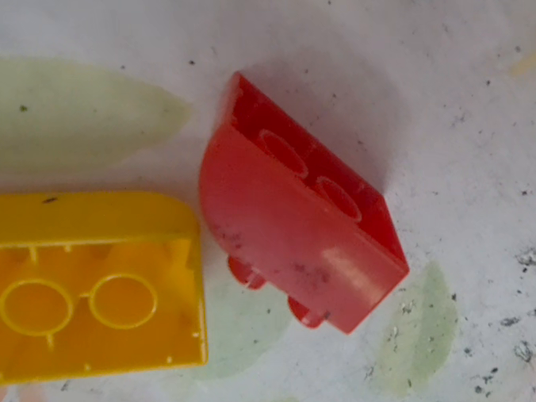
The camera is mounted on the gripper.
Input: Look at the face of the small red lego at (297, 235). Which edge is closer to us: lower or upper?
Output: Upper
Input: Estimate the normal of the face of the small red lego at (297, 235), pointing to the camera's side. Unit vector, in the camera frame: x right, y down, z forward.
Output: (-0.03, 0.49, -0.87)
